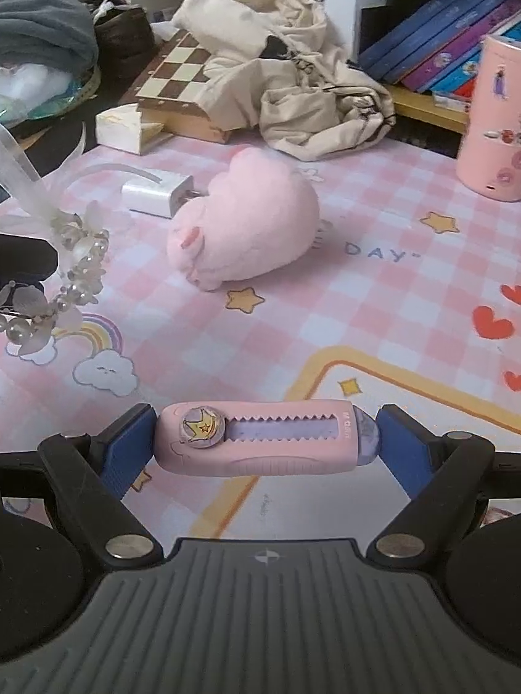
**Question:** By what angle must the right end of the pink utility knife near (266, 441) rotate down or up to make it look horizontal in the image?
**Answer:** turn it 1° down

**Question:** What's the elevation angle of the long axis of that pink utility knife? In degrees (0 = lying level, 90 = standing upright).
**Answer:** 2°

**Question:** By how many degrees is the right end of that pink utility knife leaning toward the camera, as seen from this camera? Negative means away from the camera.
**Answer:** -4

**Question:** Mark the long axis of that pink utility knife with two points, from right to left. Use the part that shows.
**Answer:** (379, 437) and (153, 440)

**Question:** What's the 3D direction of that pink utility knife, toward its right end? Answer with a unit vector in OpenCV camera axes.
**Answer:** x=1.00, y=0.00, z=0.06

